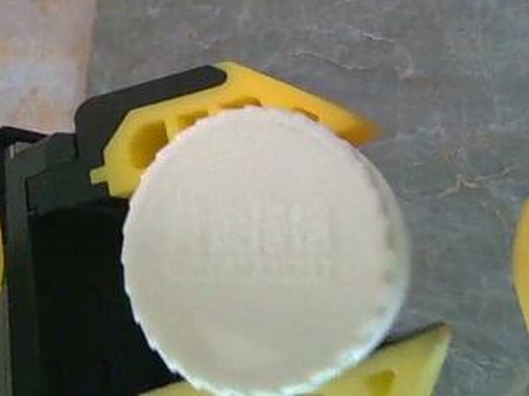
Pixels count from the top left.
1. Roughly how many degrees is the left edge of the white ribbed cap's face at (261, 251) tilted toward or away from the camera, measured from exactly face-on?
7° away
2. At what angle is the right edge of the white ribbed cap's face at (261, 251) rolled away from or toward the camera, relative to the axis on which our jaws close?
8° toward
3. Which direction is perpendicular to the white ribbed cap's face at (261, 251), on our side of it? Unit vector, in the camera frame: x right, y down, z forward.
x=-0.12, y=-0.07, z=-0.99
